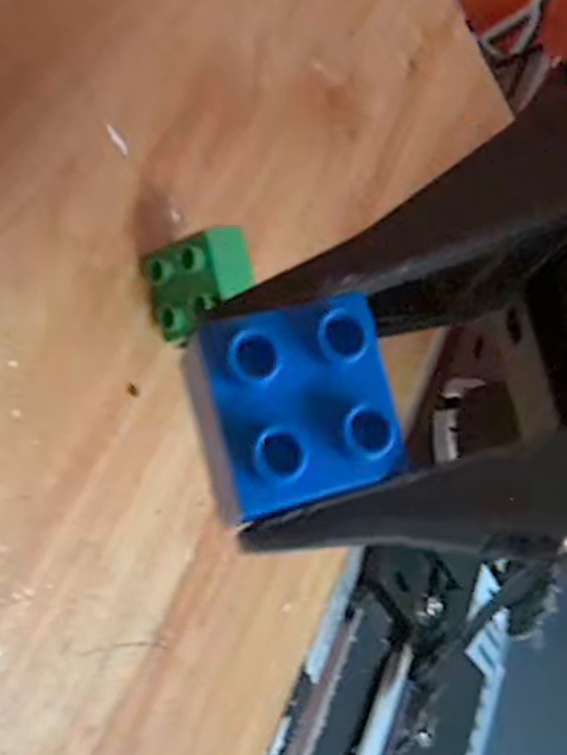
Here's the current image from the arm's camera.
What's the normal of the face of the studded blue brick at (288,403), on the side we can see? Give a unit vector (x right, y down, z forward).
x=0.17, y=-0.18, z=-0.97
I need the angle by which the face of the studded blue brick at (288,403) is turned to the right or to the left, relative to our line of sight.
To the right by 10 degrees.
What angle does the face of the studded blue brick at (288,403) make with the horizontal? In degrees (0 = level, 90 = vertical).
40 degrees.
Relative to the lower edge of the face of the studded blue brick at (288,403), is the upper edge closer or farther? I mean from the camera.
Farther.
